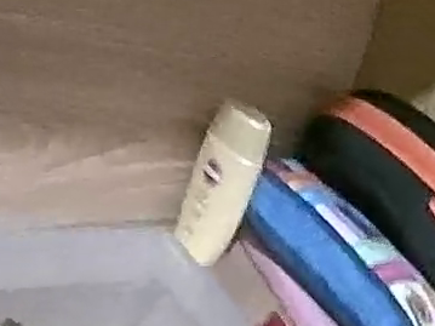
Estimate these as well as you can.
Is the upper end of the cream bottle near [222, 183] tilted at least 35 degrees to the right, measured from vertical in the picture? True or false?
False

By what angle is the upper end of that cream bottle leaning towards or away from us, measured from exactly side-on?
21 degrees towards

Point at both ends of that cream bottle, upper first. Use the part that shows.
[249, 106] and [192, 260]

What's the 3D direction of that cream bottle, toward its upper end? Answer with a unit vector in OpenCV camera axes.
x=0.35, y=-0.88, z=-0.33

